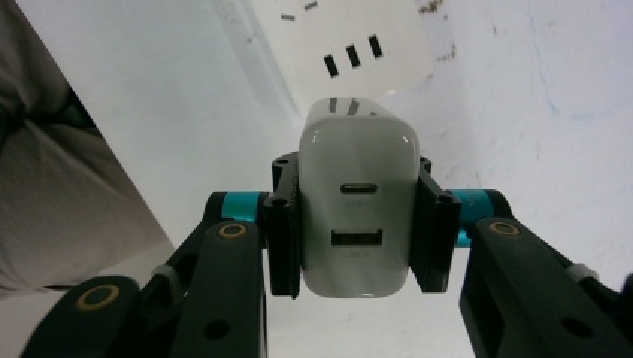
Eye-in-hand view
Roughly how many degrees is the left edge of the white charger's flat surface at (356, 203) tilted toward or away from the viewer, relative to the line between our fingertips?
0°

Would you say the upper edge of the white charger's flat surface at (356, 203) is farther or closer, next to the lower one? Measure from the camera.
Closer

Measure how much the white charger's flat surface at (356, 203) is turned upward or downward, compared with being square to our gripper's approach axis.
Up by 1°

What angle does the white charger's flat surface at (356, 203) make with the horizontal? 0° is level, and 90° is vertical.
3°

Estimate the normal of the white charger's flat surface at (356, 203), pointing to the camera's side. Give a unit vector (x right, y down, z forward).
x=0.00, y=0.28, z=-0.96

